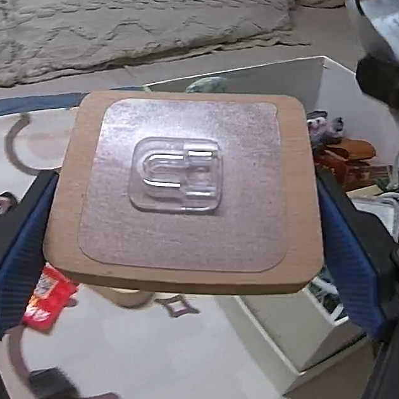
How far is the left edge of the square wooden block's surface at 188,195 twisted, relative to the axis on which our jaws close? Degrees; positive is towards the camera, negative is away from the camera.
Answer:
-2
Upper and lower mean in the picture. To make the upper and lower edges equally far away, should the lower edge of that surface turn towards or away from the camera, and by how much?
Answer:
Turn it 23 degrees away from the camera
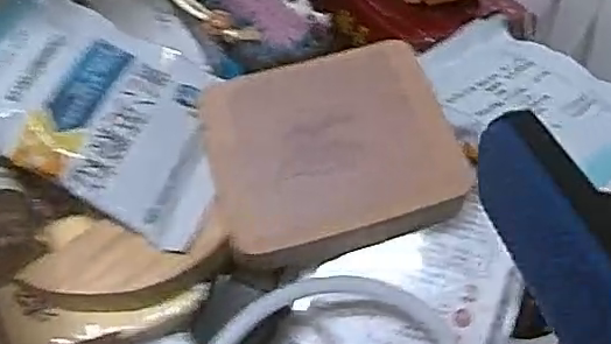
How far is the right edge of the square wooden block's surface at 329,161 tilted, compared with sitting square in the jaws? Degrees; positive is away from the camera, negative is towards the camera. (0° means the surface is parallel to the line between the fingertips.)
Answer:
-7
